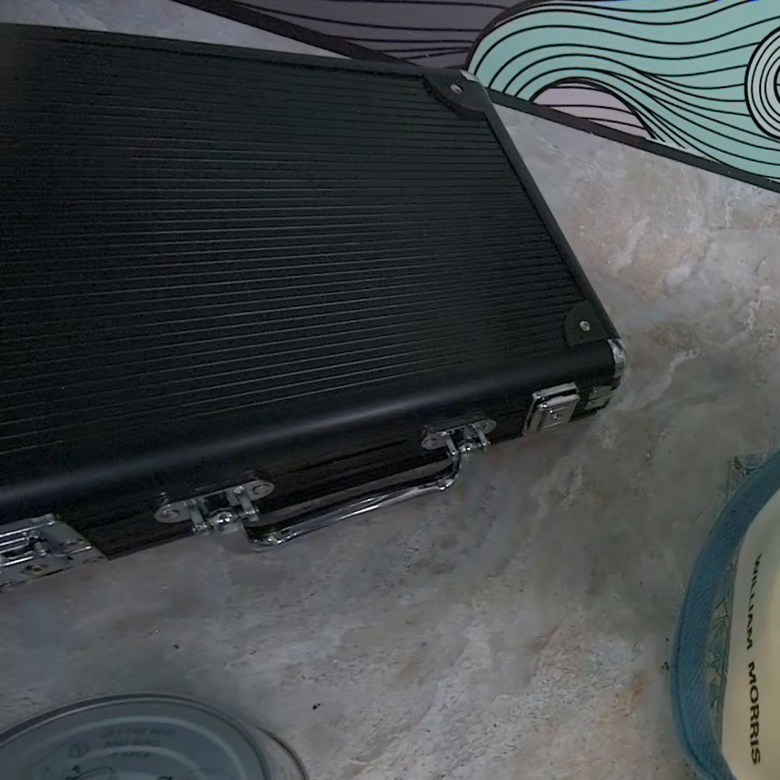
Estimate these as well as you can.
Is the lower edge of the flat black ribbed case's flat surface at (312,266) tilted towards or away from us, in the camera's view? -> towards
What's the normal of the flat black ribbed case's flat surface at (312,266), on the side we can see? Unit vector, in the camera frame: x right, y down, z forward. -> [0.02, -0.53, -0.85]
